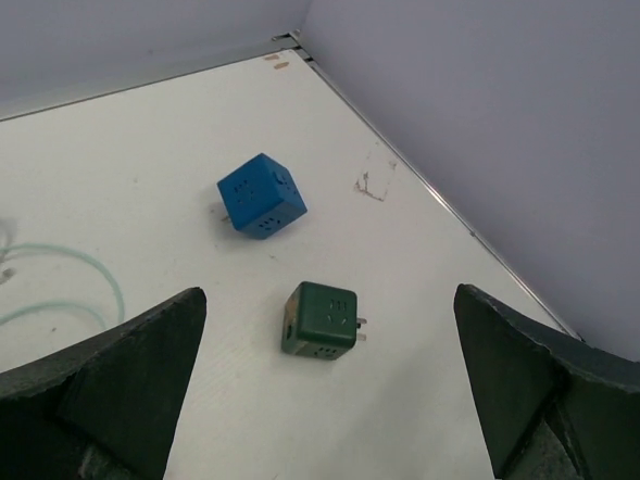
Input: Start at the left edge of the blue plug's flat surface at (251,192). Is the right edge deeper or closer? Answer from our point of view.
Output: closer
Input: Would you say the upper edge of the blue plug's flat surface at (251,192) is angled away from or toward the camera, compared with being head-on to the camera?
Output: away
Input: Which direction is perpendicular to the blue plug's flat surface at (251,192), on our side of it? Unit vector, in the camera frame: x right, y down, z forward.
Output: [-0.39, -0.11, -0.91]
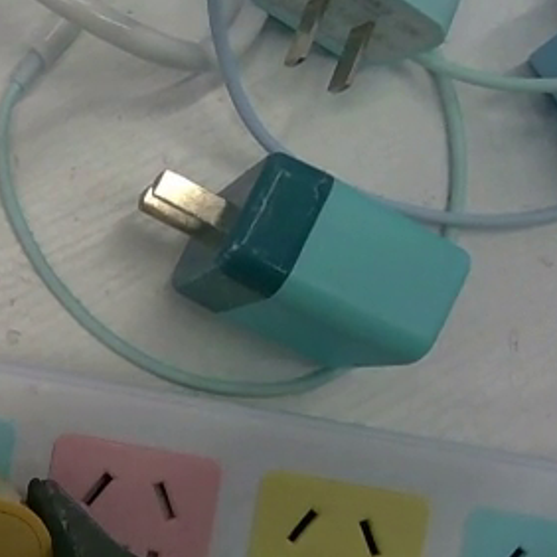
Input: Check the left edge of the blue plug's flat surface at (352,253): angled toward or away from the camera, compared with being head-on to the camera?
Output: toward
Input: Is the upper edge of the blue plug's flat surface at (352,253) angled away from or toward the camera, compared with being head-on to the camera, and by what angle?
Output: away by 8°
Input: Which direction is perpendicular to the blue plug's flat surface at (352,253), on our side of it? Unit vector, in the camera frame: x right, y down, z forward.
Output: [0.40, -0.10, -0.91]
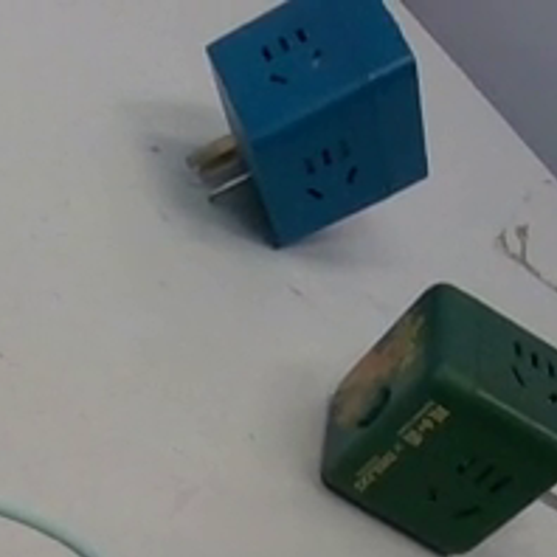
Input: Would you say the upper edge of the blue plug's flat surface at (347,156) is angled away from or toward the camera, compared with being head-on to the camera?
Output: toward
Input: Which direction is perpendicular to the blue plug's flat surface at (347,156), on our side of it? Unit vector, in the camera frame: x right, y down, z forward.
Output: [0.27, 0.64, -0.72]
